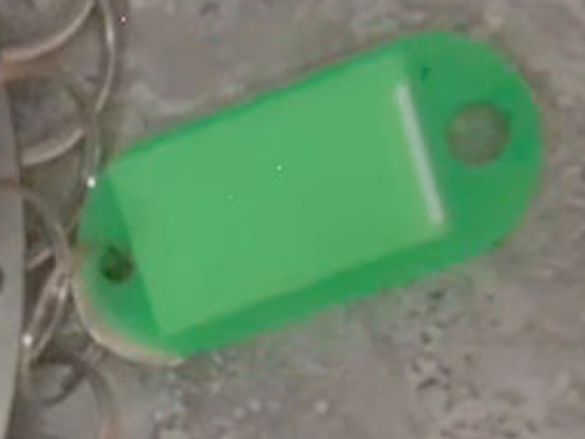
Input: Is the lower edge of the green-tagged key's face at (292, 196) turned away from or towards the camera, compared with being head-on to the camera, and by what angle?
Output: 0 degrees
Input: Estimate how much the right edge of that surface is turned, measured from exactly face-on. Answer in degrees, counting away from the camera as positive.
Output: -2
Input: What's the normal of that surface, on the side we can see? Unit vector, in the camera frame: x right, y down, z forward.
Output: [-0.03, 0.01, -1.00]
